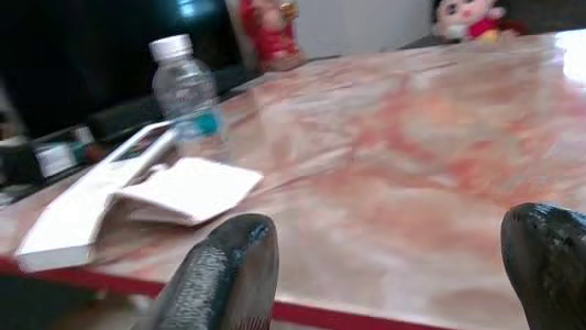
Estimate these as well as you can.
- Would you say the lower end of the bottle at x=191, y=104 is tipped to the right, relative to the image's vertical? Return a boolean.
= True
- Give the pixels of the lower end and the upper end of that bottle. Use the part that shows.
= x=210, y=165 and x=169, y=37
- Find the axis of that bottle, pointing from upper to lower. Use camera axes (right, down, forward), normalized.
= (0.24, 0.96, 0.13)
